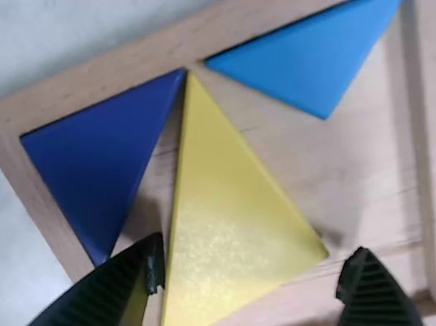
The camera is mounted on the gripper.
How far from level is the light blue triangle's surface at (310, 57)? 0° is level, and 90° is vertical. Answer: 3 deg
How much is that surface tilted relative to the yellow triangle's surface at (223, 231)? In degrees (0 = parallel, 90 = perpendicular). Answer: 3 deg
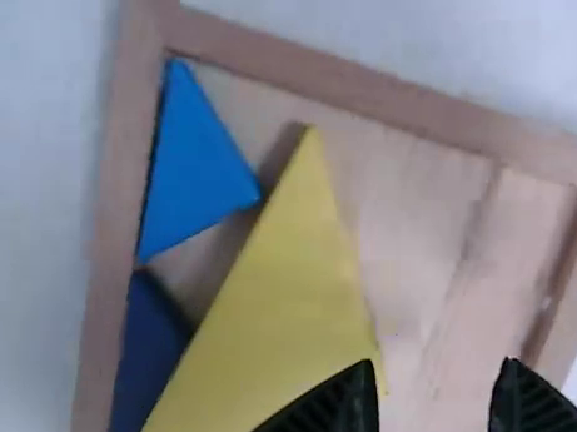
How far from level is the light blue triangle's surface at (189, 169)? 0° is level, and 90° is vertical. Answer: 2 deg
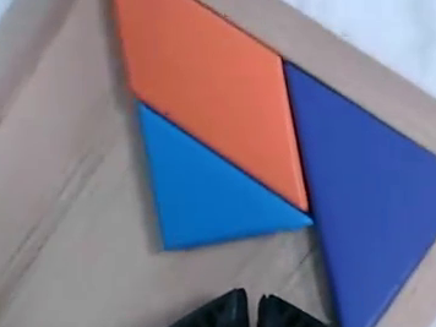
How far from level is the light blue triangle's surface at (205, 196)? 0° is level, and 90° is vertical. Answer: 1 deg
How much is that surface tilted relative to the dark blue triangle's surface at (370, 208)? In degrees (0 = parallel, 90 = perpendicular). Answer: 1 deg
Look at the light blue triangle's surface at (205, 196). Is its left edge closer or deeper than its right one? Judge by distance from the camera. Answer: deeper
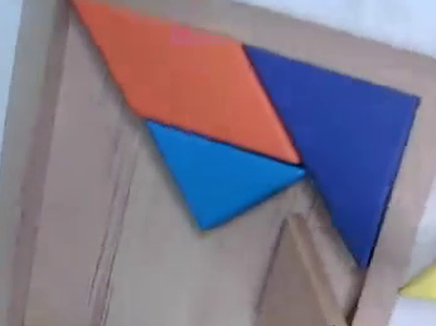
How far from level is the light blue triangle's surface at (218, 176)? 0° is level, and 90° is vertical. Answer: 1 deg
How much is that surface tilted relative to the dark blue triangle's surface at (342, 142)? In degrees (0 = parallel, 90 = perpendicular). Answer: 1 deg
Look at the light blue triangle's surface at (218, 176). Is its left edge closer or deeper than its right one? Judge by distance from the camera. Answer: deeper
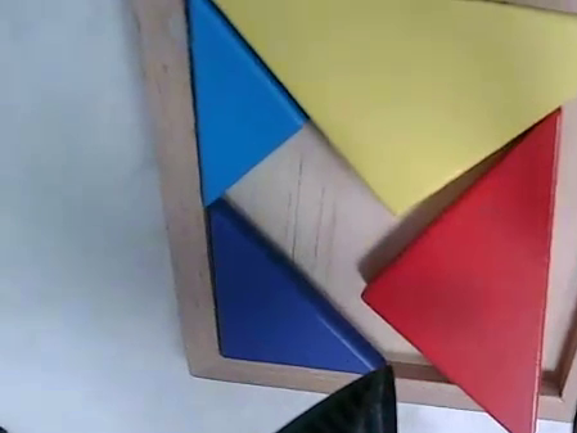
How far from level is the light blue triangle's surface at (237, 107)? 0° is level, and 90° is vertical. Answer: 1 deg
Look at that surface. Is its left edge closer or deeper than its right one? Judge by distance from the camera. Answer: deeper
